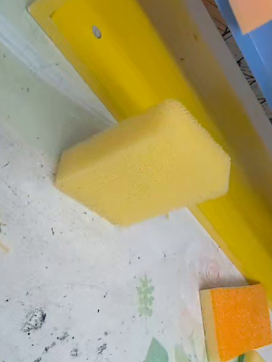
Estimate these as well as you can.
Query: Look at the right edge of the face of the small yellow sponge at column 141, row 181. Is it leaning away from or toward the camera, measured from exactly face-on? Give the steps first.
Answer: Normal (right, down, forward): [-0.19, 0.81, -0.56]
Result: Toward.
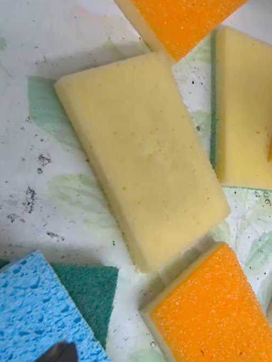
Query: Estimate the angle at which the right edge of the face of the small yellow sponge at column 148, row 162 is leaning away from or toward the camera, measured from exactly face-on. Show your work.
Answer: Normal (right, down, forward): [0.39, -0.09, -0.92]
Result: 25° away.
